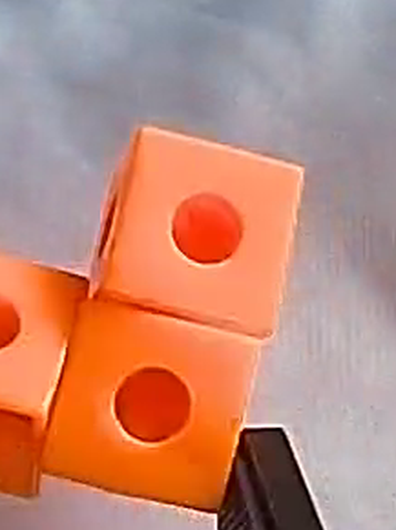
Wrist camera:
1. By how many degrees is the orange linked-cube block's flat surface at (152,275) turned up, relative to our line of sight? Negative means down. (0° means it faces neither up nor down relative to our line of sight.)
15
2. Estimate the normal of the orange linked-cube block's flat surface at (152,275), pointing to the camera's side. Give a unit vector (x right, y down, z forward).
x=0.17, y=-0.26, z=-0.95
